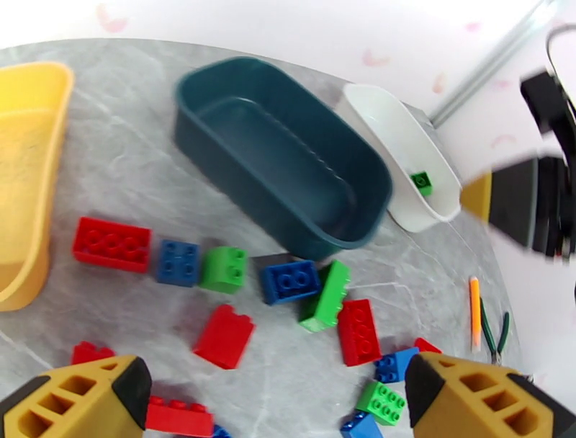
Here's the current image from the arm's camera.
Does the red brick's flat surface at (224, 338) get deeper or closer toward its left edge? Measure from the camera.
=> closer
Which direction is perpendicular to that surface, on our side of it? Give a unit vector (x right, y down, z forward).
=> [0.45, -0.46, -0.76]
